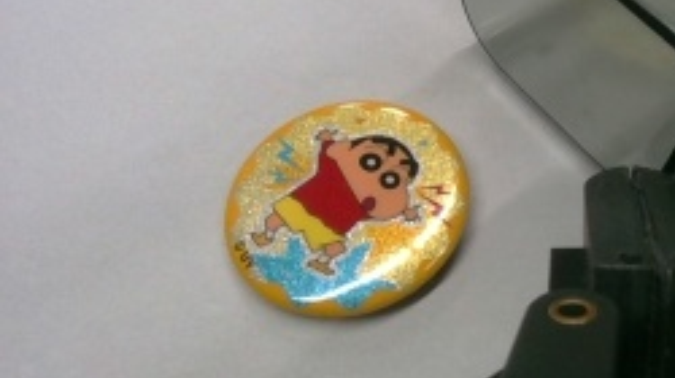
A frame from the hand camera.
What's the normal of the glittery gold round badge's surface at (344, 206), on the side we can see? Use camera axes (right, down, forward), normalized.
[-0.25, -0.44, -0.86]
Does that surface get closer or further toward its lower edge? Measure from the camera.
closer
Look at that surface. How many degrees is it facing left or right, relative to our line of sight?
15 degrees left
